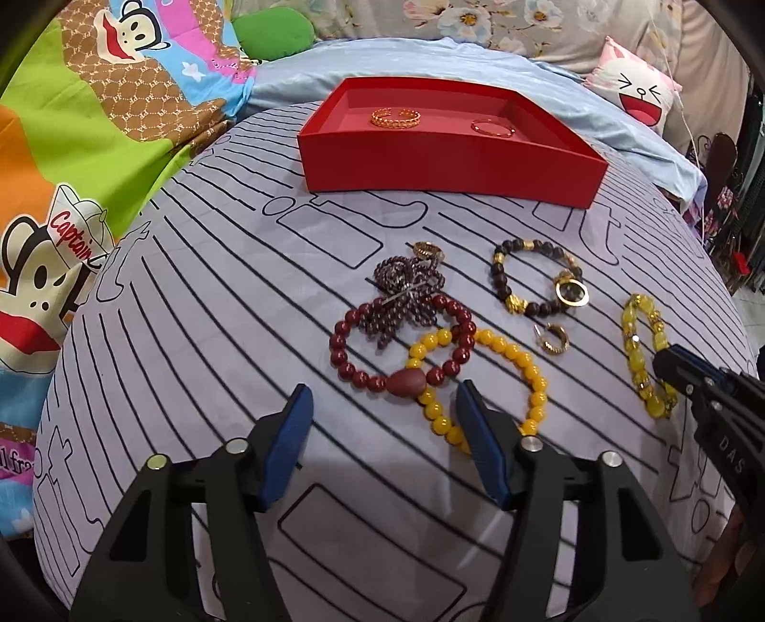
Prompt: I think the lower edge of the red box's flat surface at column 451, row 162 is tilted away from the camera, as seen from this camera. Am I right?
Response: yes

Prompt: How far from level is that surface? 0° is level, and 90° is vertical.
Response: 88 deg

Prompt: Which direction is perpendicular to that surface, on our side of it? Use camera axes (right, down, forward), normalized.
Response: (-0.02, 0.85, -0.53)

